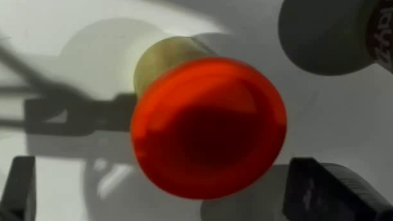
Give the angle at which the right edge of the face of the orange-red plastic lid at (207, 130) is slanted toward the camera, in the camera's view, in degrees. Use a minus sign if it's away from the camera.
-16
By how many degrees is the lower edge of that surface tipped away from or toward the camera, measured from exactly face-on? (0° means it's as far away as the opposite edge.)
away from the camera by 24°
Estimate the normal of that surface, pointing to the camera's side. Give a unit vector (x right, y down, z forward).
(0.24, 0.35, -0.90)
